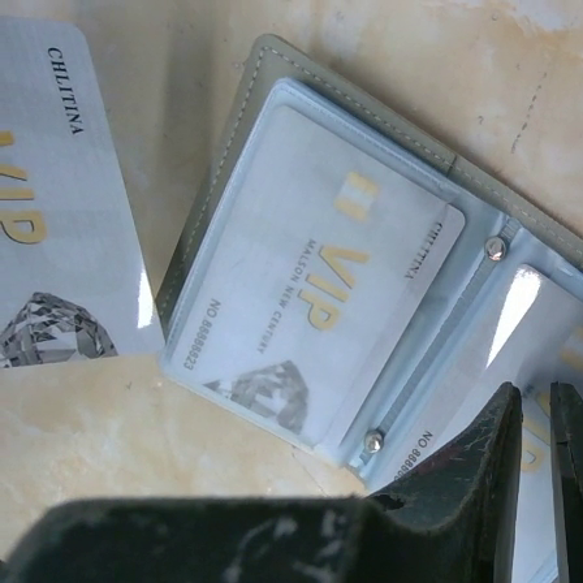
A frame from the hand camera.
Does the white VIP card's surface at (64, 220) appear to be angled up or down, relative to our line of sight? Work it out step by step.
Normal (right, down, forward): x=0.11, y=0.52, z=-0.85
Result: down
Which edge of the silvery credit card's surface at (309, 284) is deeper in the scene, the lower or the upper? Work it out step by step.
Normal (right, down, forward): x=-0.43, y=0.29, z=-0.86
Result: lower
